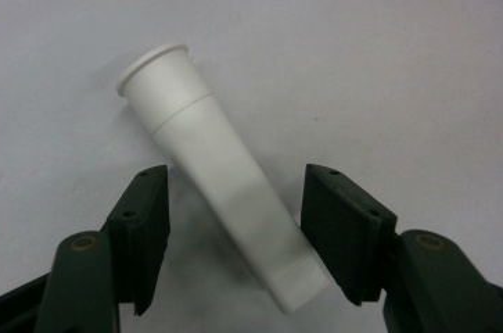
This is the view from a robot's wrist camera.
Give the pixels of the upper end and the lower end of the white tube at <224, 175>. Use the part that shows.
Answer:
<140, 58> and <311, 298>
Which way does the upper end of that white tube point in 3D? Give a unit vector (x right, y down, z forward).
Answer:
x=-0.57, y=-0.81, z=-0.12
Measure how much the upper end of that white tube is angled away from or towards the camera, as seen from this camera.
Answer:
7° towards
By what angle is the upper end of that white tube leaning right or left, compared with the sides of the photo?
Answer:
35° left
